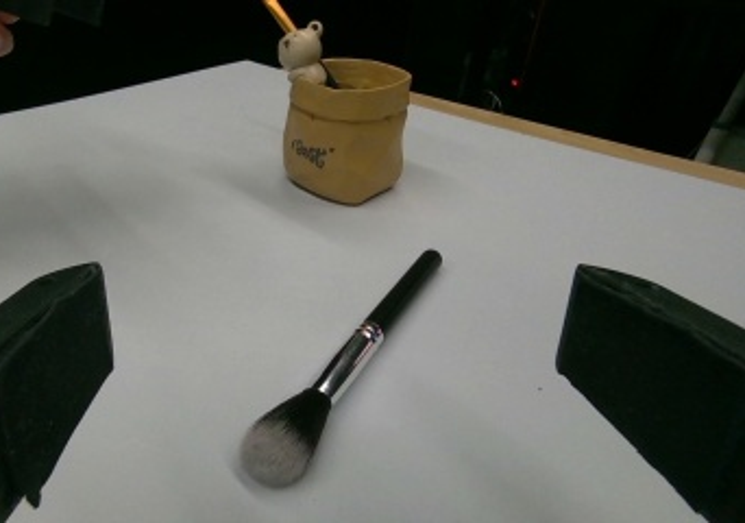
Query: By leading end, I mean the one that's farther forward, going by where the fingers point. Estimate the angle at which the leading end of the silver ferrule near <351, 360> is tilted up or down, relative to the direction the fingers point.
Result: Up by 17°.
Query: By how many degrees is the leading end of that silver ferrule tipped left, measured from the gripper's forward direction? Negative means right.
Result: -35
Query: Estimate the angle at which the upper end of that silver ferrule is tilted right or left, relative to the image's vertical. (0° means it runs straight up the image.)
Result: Right by 37°.
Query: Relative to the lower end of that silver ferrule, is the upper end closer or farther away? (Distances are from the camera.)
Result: Farther away.
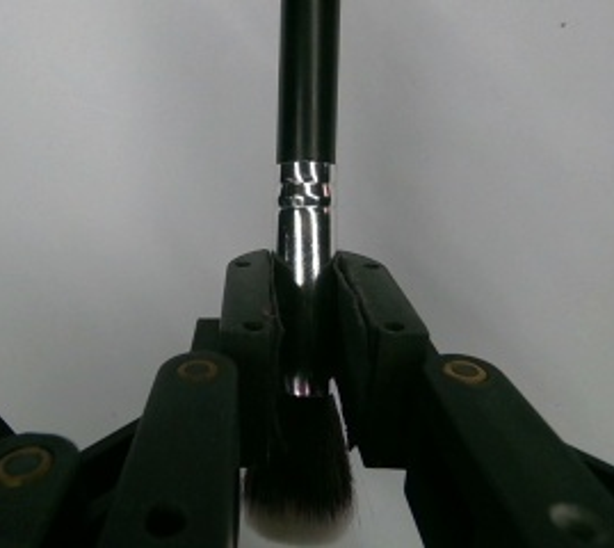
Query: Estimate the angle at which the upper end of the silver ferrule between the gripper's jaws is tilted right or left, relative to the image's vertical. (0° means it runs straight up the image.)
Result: 0°.
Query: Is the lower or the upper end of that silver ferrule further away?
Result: The lower end.
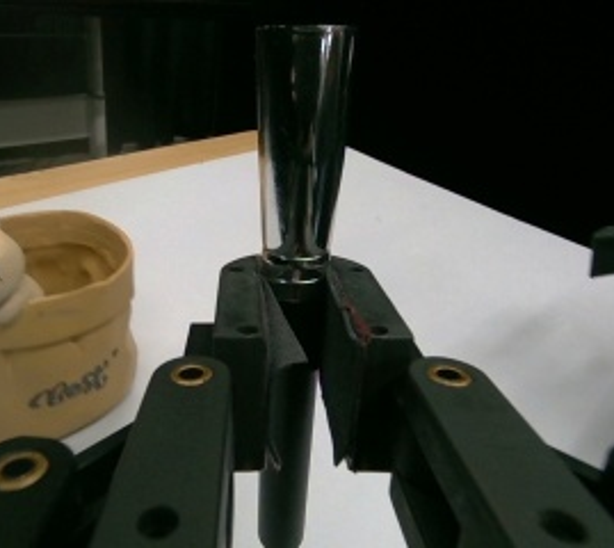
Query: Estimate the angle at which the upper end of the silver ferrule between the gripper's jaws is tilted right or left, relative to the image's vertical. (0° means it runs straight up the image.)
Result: Right by 1°.
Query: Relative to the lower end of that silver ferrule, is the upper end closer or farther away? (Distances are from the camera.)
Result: Closer.
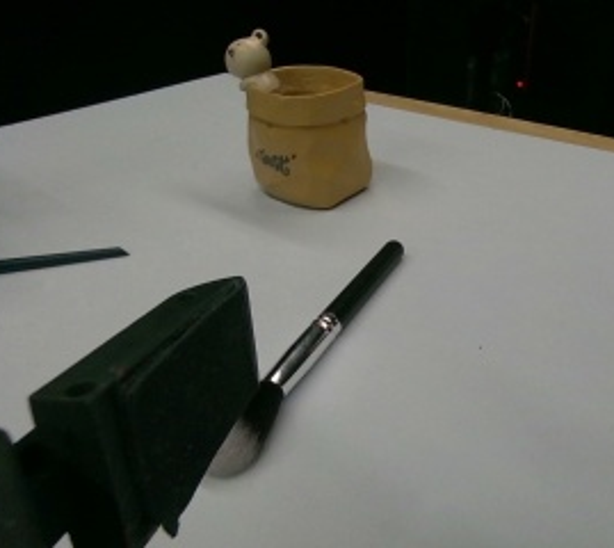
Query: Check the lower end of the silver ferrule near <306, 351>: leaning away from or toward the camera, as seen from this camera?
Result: Toward the camera.
